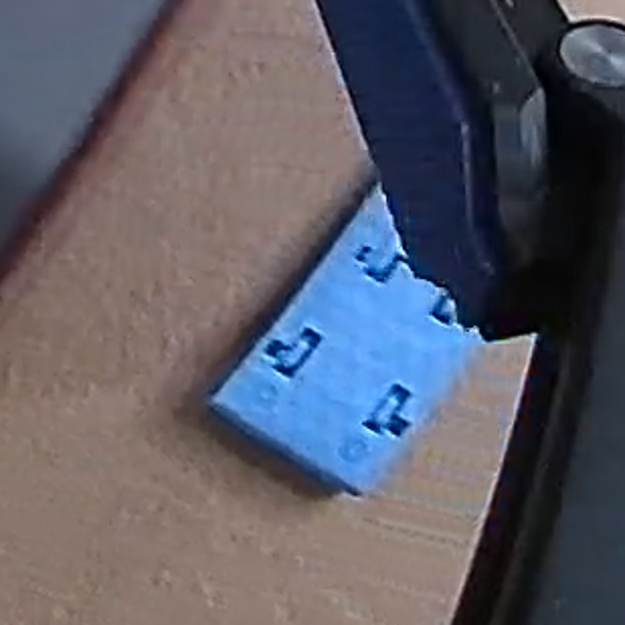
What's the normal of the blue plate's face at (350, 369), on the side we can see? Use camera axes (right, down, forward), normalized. [0.21, 0.05, -0.98]
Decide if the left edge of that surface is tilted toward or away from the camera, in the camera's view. Toward the camera
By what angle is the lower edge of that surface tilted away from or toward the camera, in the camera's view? 5 degrees away from the camera
